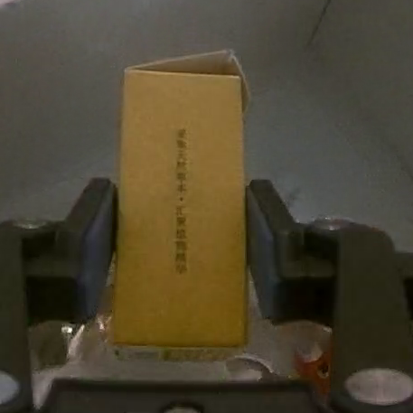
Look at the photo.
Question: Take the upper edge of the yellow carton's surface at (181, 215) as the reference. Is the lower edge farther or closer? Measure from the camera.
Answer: Closer

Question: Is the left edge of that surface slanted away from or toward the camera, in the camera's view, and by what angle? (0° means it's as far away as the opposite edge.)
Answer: Toward by 3 degrees

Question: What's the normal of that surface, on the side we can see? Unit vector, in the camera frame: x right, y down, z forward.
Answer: x=0.08, y=-0.33, z=-0.94

